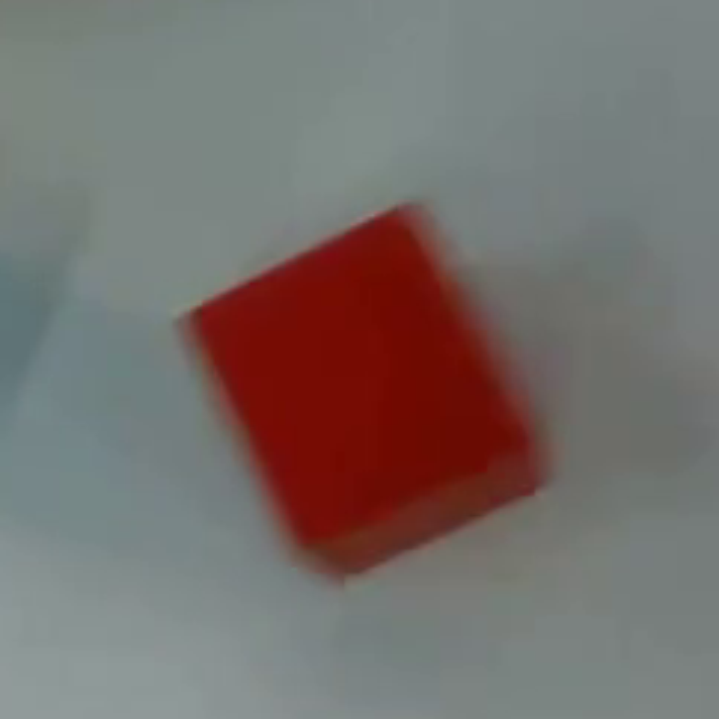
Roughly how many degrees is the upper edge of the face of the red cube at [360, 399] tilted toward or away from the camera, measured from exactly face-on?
15° away from the camera
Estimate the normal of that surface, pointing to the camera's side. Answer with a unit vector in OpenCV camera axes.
x=-0.11, y=-0.27, z=-0.96
